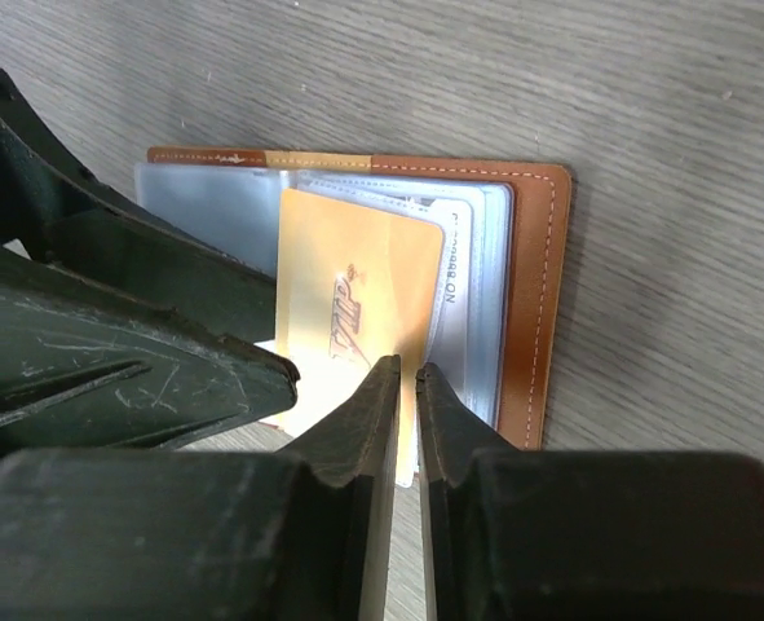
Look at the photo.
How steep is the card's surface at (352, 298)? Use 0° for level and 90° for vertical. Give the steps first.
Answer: Normal (right, down, forward): x=-0.51, y=0.26, z=-0.82
Up: x=-0.55, y=0.25, z=-0.80
Result: 2°.
